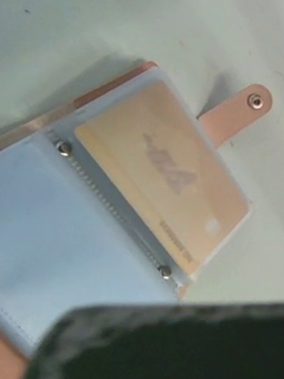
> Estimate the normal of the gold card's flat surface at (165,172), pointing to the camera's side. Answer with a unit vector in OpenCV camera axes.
x=0.55, y=-0.18, z=-0.82
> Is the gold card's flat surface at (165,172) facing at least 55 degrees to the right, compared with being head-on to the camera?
no
